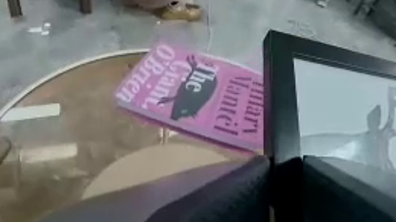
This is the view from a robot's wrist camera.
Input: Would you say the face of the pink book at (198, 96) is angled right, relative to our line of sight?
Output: Yes
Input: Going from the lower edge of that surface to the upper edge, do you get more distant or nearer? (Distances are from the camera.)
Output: More distant
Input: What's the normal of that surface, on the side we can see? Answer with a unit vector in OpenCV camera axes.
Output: (0.11, -0.59, -0.80)
